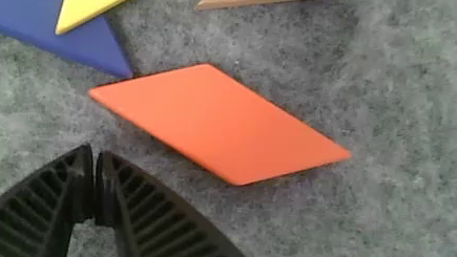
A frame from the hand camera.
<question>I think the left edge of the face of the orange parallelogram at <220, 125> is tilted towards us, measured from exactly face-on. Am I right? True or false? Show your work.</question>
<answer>Normal (right, down, forward): (0.29, 0.00, -0.96)
Result: true</answer>
